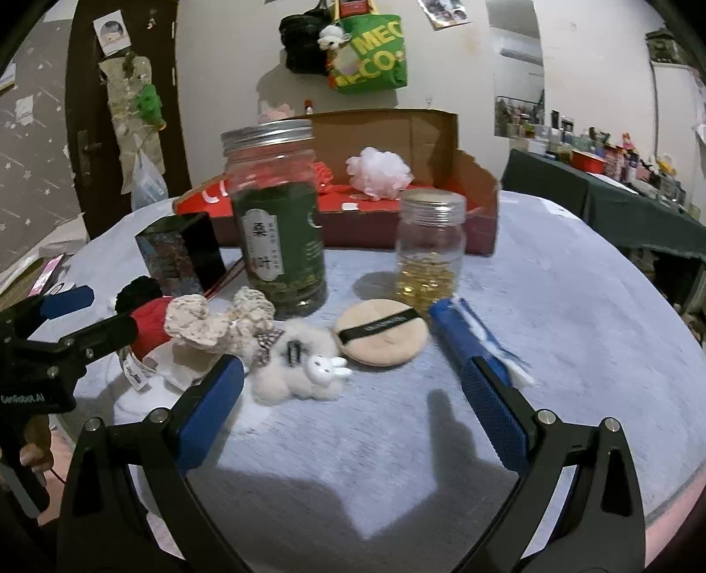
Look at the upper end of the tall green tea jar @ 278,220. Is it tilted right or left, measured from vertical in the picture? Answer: Left
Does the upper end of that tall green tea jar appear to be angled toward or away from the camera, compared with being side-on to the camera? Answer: Toward
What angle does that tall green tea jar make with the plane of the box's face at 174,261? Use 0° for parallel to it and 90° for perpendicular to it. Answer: 4°
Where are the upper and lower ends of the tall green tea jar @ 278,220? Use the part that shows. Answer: 265,123 and 296,316
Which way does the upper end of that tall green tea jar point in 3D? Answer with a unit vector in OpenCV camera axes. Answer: (-0.06, -0.86, -0.50)
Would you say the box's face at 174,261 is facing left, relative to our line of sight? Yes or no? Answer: Yes
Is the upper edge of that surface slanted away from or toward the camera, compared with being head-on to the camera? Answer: Toward
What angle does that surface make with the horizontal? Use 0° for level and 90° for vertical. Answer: 90°
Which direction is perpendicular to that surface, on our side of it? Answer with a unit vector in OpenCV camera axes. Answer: (-0.14, 0.56, -0.81)
